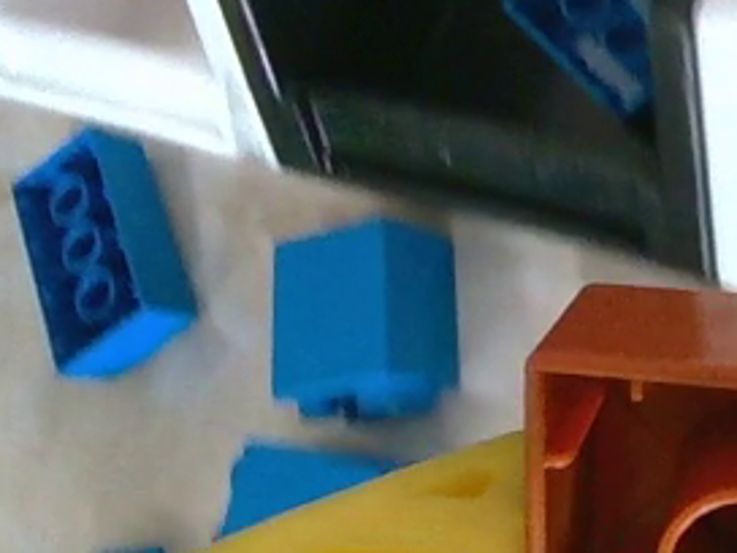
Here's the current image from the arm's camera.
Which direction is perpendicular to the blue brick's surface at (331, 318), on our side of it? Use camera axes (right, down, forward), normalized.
[-0.58, -0.18, -0.79]
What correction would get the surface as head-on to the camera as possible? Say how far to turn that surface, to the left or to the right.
Turn it 38° right
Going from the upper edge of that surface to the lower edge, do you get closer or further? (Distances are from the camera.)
Closer
